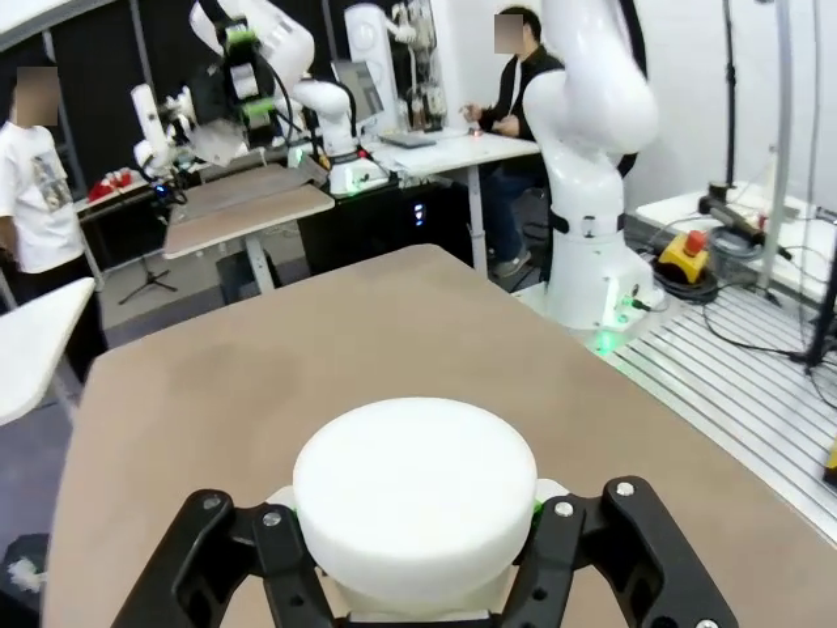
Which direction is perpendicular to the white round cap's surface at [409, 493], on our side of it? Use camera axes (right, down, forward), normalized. x=-0.10, y=-0.87, z=-0.49
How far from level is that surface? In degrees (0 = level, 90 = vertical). 3°
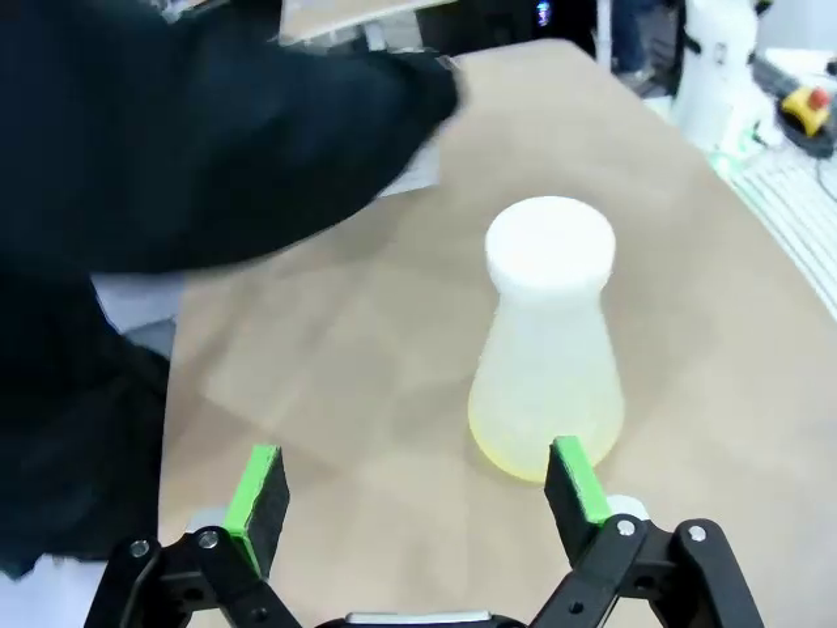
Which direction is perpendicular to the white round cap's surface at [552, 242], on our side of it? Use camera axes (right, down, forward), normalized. x=-0.20, y=-0.57, z=-0.80
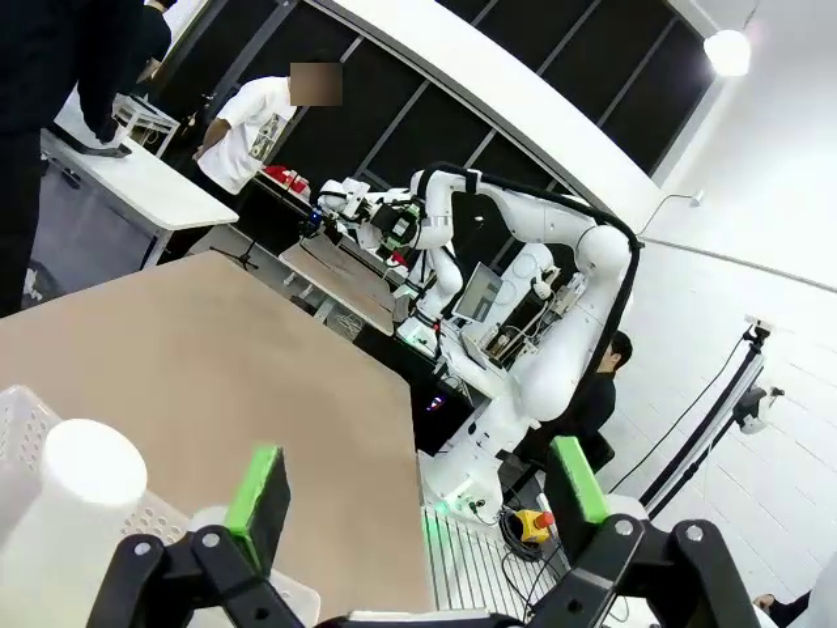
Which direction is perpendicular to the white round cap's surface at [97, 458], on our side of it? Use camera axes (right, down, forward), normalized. x=0.59, y=-0.79, z=-0.14
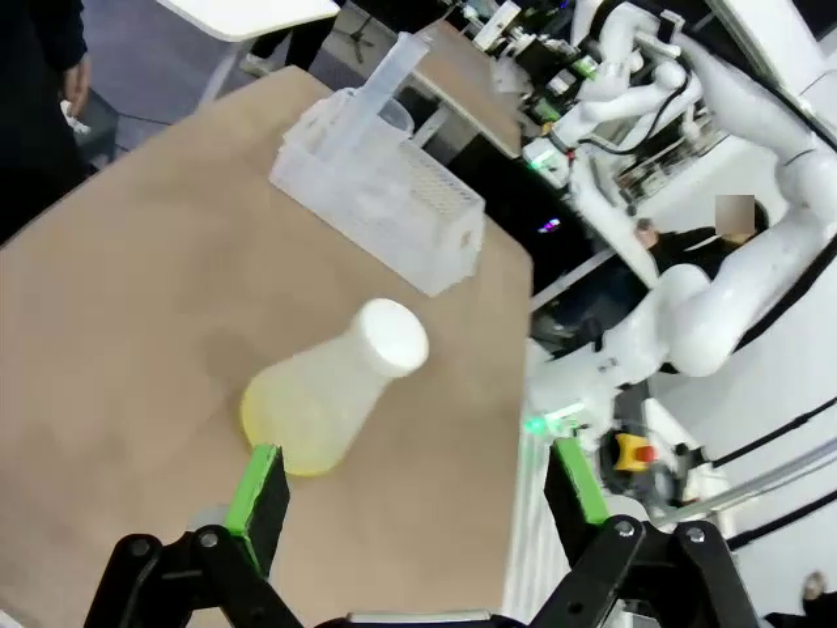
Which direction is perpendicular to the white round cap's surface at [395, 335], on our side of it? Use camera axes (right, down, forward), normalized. x=0.60, y=-0.49, z=-0.64
